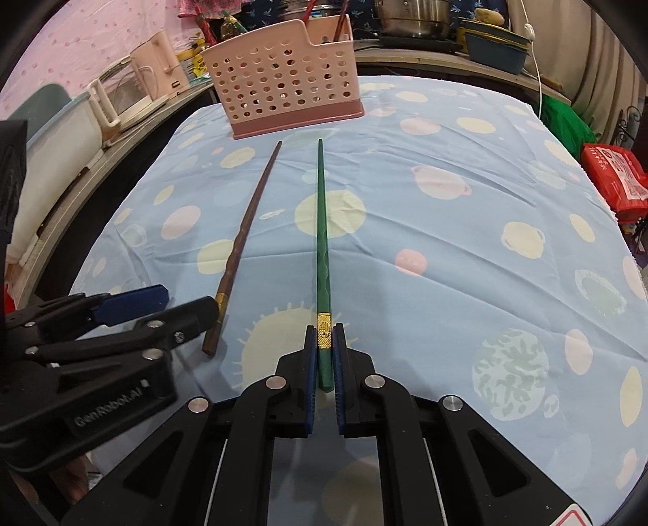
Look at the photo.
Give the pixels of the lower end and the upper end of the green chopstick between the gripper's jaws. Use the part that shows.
(326, 393) and (320, 138)
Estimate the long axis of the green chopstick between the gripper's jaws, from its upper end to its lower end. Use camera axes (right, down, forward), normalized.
(0.02, 0.79, -0.61)
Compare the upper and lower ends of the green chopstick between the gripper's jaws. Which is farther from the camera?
the upper end
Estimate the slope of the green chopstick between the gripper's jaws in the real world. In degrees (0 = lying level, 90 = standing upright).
2°
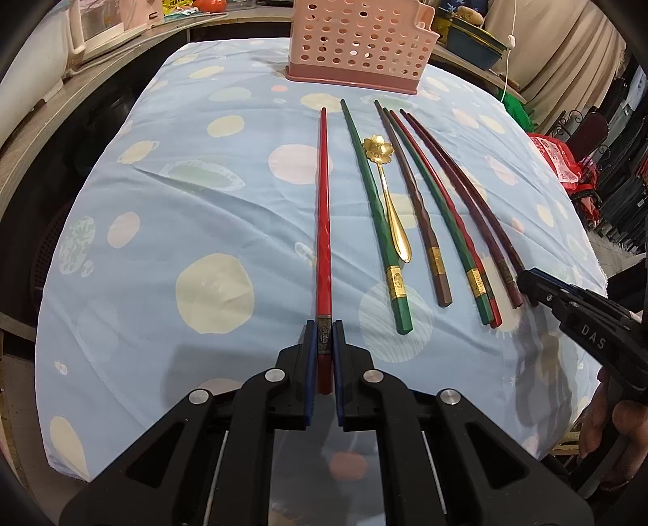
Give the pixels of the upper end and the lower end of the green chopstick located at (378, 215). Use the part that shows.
(341, 99) and (405, 334)
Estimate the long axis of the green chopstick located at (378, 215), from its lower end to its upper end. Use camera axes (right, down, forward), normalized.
(-0.10, -0.90, 0.43)
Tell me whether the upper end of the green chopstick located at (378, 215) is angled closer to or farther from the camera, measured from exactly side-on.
farther from the camera
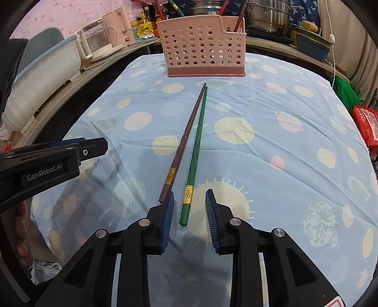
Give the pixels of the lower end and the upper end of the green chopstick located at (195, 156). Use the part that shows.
(182, 226) and (206, 86)
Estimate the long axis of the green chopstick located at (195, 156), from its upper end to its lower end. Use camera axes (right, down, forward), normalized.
(-0.16, 0.79, -0.59)
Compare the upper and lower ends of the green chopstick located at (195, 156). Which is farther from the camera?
the upper end
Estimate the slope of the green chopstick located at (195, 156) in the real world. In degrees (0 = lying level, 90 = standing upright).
1°
